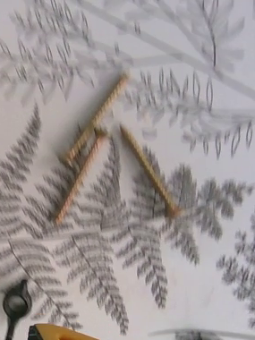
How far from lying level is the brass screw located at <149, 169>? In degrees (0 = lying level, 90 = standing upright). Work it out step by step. Ends: upper <121, 124>; lower <177, 216>
Axis, lower to upper (right, down, forward): (-0.50, -0.86, -0.08)
Up: (0.24, 0.01, -0.97)
Result: 3°
